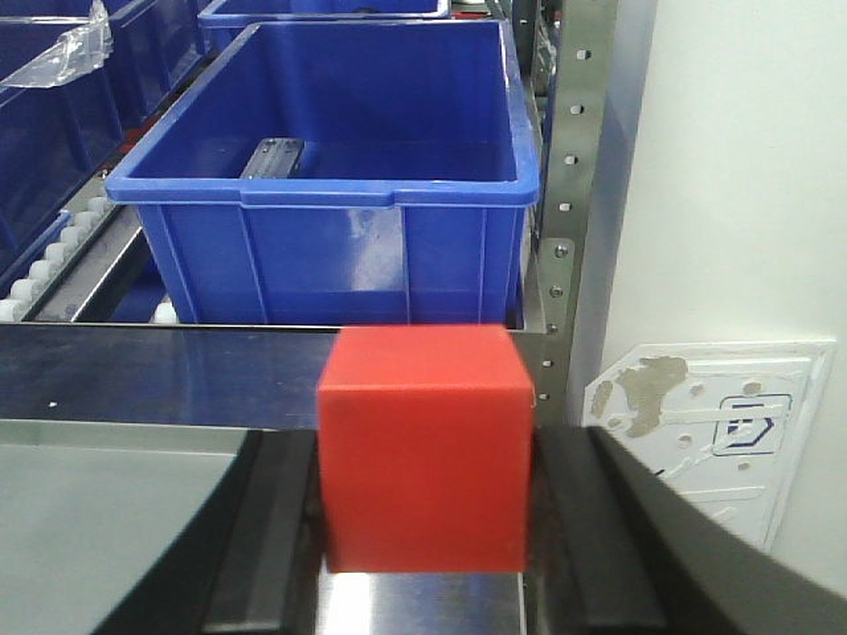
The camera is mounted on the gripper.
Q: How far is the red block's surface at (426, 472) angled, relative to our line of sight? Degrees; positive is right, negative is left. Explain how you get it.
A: Normal (right, down, forward): [0.07, 0.45, -0.89]
Result: 6
